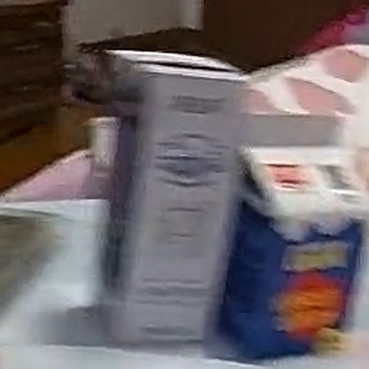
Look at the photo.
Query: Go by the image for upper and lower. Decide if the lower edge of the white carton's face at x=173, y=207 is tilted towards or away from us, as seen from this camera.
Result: Away from us.
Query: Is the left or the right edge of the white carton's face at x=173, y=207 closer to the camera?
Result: The left edge.
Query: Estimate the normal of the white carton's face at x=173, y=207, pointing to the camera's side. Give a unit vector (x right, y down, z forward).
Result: (0.46, 0.34, -0.82)
